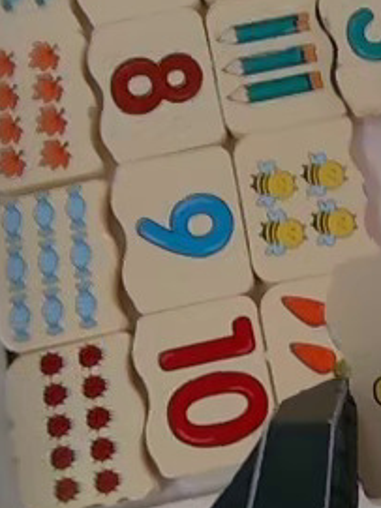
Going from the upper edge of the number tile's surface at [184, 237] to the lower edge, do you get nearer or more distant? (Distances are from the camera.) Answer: Nearer
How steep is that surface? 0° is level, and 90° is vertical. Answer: 1°
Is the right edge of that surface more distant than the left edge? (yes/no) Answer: No
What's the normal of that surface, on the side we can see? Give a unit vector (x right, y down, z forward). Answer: [-0.24, -0.28, -0.93]
